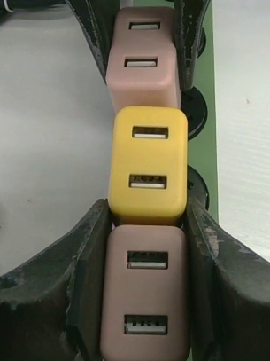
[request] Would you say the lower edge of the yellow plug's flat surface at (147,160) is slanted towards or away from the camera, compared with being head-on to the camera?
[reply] towards
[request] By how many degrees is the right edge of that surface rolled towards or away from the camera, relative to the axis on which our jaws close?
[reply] 1 degree towards
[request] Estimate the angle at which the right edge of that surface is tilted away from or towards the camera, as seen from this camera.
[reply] 2 degrees towards
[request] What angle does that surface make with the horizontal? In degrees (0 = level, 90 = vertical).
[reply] 4 degrees
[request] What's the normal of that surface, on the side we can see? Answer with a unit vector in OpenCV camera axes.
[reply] [-0.06, -0.35, -0.94]
